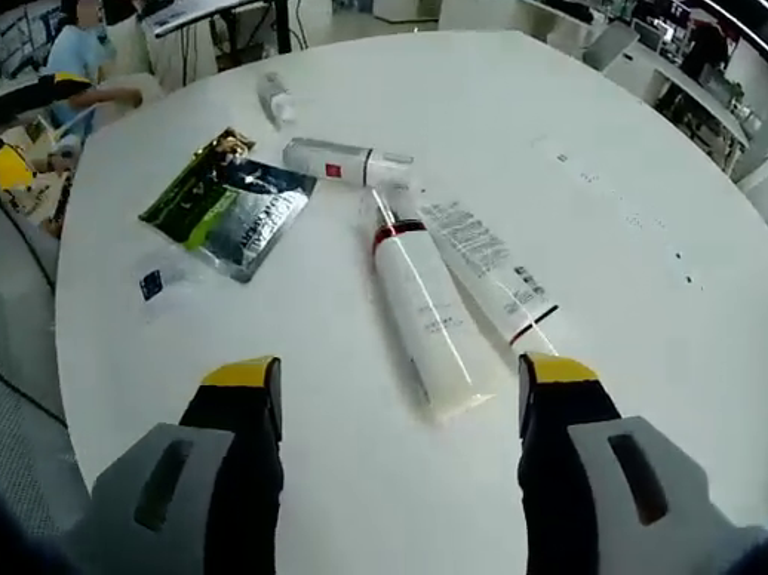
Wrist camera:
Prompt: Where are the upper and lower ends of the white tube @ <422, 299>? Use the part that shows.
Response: <377, 188> and <467, 409>

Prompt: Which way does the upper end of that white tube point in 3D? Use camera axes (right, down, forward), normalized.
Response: x=-0.29, y=-0.85, z=0.45

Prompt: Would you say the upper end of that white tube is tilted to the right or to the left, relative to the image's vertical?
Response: Left

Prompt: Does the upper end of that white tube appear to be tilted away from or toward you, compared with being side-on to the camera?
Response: Away

